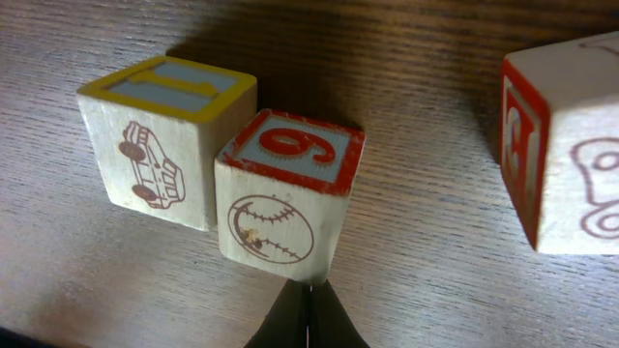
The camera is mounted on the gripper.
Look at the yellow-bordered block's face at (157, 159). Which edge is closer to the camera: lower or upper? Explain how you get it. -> Normal (right, down, forward): x=-0.23, y=0.50, z=-0.84
Result: the upper edge
